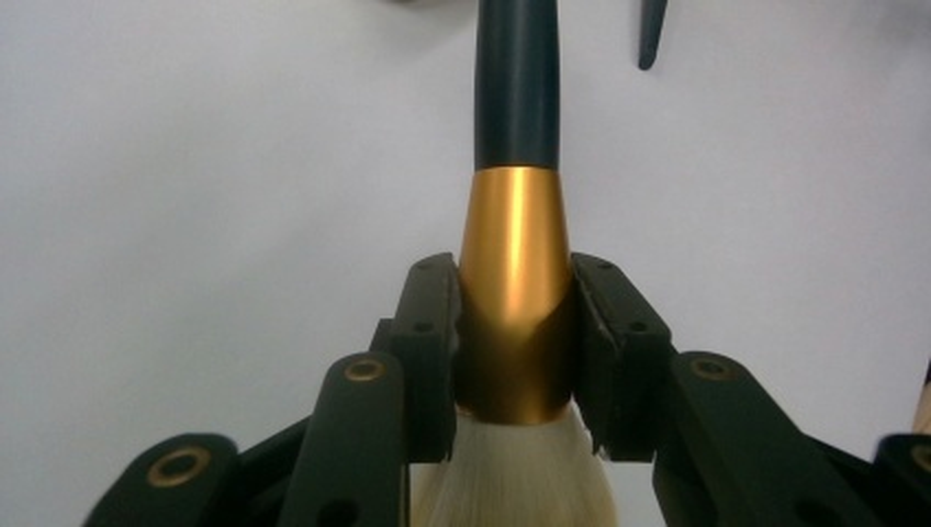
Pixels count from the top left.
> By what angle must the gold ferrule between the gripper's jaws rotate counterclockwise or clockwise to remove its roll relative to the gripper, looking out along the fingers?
turn it 2° CCW
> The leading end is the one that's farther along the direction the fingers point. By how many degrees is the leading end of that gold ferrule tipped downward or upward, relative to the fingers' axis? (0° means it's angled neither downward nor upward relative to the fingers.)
72° up
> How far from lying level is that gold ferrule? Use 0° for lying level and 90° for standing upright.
24°
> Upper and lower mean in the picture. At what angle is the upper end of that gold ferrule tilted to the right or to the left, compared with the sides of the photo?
1° right
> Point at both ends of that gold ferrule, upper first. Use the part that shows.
<519, 167> and <512, 422>
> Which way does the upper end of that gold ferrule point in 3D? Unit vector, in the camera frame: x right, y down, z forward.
[0.03, -1.00, 0.01]
